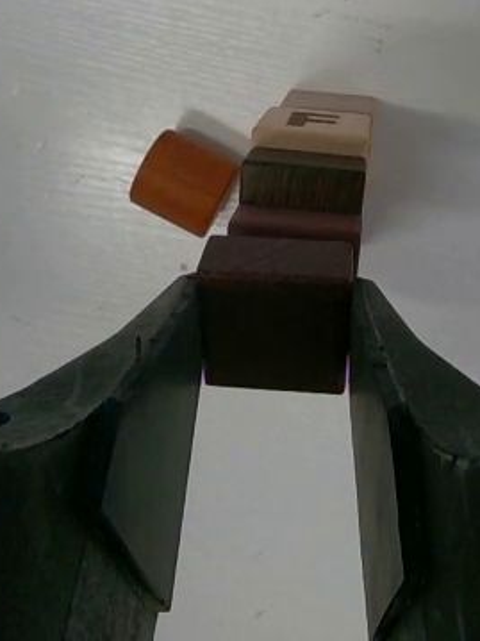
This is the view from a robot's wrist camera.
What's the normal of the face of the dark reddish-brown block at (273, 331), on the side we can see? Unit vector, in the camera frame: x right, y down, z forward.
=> (-0.15, 0.53, -0.83)
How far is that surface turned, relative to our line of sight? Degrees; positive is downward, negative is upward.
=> 33
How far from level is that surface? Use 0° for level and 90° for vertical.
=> 5°
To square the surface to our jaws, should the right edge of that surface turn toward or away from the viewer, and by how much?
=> turn it away from the viewer by 4°
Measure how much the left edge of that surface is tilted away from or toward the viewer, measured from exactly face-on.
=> away by 8°
